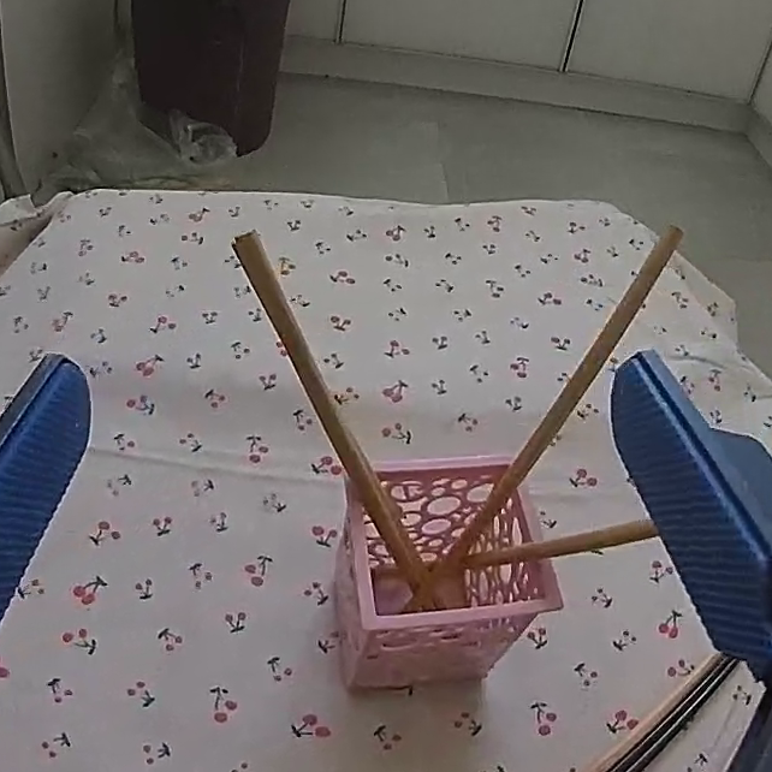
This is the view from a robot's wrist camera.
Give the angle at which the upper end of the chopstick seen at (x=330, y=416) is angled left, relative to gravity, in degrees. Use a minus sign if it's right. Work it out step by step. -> Ends: upper (x=242, y=235); lower (x=424, y=592)
Axis, lower to upper (right, down, forward): x=-0.39, y=-0.83, z=-0.39
Up: x=0.13, y=-0.63, z=-0.77
Result: 34
